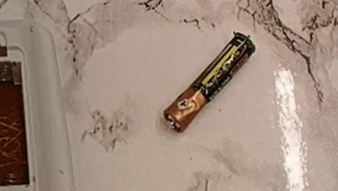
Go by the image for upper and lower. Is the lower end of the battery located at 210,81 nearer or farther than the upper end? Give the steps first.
Ends: lower 169,123; upper 249,37
Axis, upper to lower (right, down, forward): (-0.69, 0.65, -0.31)
Result: nearer

